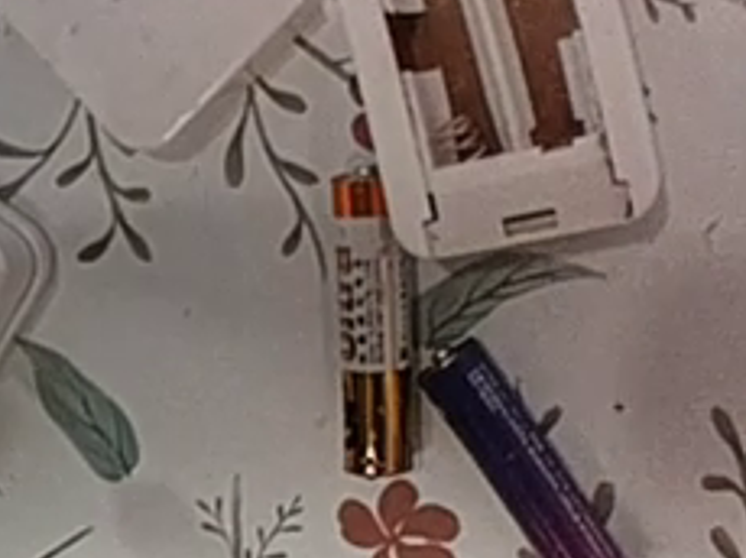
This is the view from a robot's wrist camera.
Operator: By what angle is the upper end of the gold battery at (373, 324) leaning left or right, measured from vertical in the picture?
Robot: 4 degrees left
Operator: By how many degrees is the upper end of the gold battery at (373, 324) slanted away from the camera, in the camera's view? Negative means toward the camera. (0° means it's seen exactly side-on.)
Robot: -11
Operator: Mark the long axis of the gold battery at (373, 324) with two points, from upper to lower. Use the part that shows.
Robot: (358, 170) and (382, 478)
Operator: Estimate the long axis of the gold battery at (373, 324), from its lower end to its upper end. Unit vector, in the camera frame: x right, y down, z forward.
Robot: (-0.09, -0.99, -0.14)
